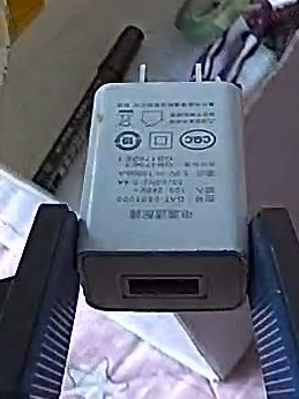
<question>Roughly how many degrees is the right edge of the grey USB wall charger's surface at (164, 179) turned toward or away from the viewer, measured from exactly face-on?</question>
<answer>0 degrees</answer>
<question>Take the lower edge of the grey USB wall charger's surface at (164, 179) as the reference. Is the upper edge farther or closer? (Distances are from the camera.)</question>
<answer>farther</answer>
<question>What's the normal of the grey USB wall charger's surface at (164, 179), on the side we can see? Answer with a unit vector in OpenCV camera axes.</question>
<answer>[-0.02, -0.46, -0.89]</answer>
